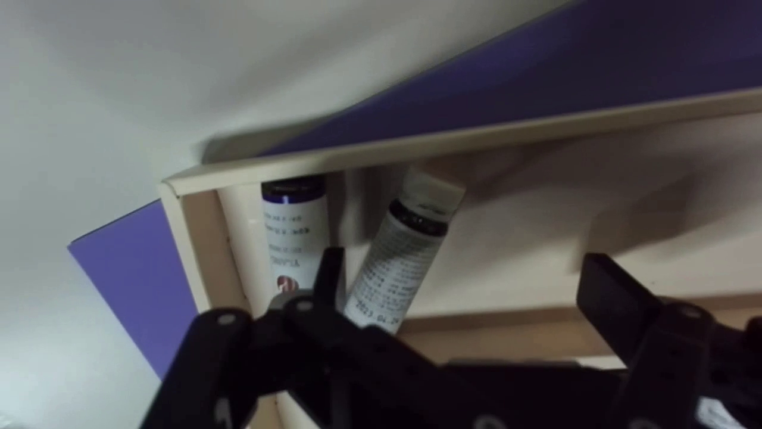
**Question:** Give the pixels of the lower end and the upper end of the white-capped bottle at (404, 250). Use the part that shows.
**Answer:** (369, 330) and (439, 172)

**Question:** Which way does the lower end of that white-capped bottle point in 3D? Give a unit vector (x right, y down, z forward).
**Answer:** (-0.38, 0.90, 0.24)

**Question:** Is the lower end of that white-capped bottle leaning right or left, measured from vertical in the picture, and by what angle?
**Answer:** Left by 24°

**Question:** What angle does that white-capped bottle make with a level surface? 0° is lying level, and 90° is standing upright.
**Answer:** 8°

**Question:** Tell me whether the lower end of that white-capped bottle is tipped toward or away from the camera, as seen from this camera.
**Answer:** Away from the camera

